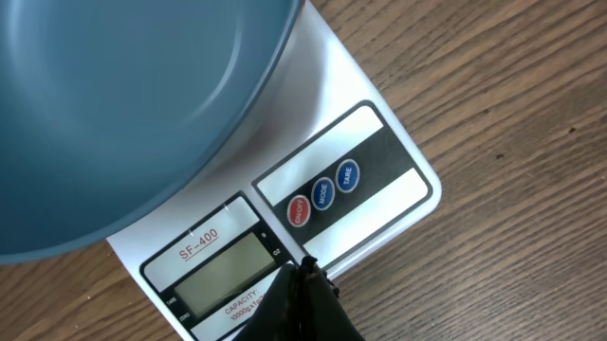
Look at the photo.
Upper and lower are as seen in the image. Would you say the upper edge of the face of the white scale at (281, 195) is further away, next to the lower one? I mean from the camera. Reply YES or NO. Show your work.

Normal (right, down, forward): x=-0.05, y=0.09, z=-0.99
Result: NO

